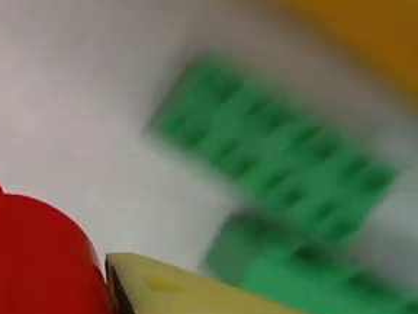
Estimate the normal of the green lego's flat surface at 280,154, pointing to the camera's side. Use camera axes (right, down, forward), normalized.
(0.28, 0.14, -0.95)
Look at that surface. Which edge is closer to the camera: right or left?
Left.
